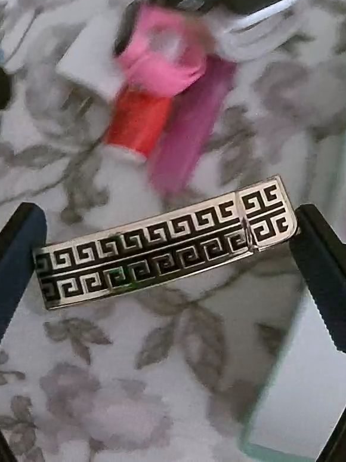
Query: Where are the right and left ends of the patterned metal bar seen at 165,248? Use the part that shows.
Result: 291,201 and 37,282
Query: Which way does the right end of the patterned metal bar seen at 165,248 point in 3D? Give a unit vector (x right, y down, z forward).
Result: x=0.95, y=-0.31, z=0.03
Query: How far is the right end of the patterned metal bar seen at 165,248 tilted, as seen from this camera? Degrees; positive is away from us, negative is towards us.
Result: 0
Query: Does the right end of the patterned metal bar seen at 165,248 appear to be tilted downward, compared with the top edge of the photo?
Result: No
